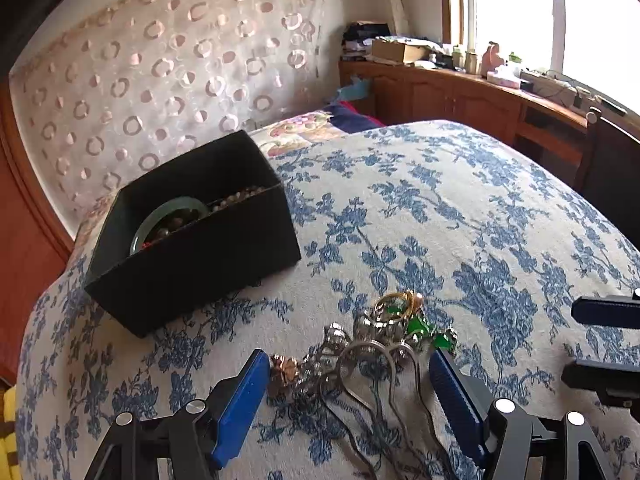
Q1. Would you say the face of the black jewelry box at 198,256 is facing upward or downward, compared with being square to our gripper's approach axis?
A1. downward

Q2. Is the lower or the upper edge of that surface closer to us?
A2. the upper edge

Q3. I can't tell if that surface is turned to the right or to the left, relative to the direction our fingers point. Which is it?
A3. to the right

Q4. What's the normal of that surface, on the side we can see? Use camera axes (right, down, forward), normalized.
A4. (0.41, 0.58, -0.70)

